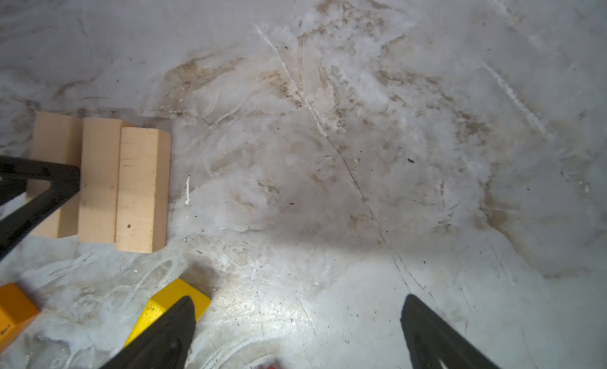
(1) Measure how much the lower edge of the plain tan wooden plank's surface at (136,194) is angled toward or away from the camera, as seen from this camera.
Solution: Away by 3°.
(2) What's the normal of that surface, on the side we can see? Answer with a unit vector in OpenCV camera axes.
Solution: (0.03, 0.01, -1.00)
